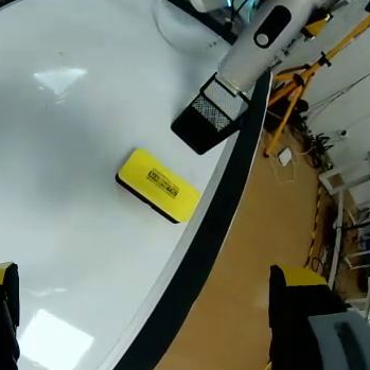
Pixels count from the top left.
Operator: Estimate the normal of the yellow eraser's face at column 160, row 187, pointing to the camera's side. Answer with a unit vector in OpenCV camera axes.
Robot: x=0.48, y=-0.25, z=-0.84
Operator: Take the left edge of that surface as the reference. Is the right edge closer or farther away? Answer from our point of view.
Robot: Farther away
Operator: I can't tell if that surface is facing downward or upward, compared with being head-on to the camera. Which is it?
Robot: Upward
